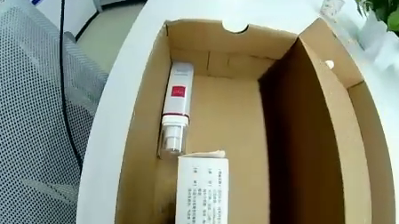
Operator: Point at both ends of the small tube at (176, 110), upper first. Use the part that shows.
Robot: (182, 62) and (171, 158)
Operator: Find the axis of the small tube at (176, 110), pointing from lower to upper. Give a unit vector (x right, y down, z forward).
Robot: [0.05, -0.88, 0.47]
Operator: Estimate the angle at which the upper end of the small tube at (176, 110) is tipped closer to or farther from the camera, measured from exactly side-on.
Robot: 30° farther
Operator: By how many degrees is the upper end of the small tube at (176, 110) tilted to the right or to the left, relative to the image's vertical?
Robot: 6° right
